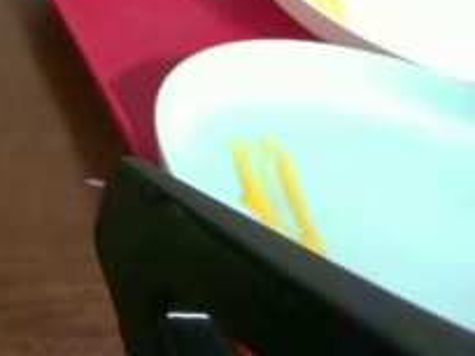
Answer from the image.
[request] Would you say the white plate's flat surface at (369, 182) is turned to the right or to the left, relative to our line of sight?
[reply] To the right
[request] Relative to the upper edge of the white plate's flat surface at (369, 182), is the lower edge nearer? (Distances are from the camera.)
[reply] Yep
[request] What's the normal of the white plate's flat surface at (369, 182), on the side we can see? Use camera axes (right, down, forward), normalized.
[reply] x=0.39, y=-0.65, z=-0.65
